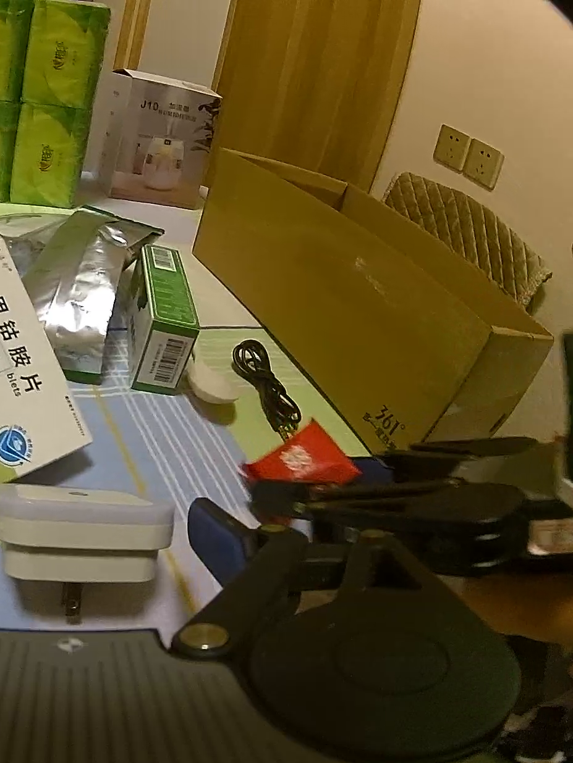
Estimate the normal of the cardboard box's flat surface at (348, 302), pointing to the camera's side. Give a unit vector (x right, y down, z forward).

[-0.73, 0.08, -0.67]

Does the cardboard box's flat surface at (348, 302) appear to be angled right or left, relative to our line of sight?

Left.

